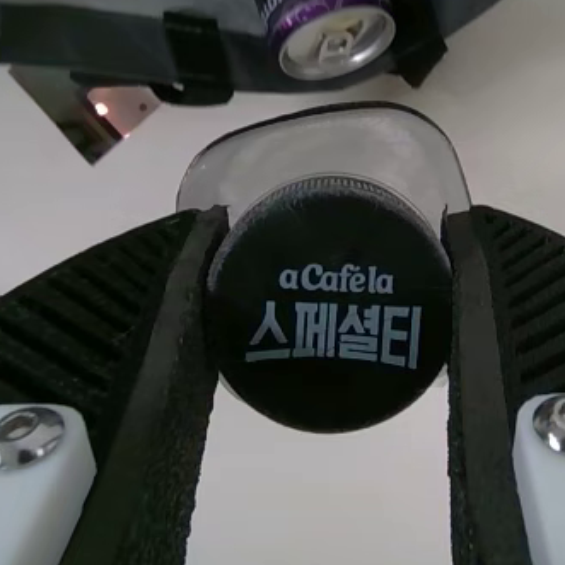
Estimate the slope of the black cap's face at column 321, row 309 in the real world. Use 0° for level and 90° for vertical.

11°

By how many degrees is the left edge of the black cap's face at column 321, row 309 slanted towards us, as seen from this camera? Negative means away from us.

-6

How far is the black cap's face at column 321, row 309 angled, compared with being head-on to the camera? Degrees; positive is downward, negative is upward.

15

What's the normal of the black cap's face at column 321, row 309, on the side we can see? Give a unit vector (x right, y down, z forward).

(-0.17, 0.22, -0.96)

